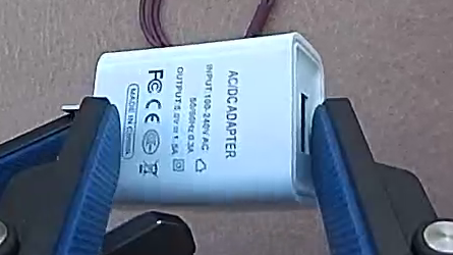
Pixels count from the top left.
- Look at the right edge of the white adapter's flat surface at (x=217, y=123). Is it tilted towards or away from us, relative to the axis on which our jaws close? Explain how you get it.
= Normal (right, down, forward): [-0.34, -0.21, -0.92]
Line between the fingertips: [1.00, 0.00, 0.03]
Result: Towards
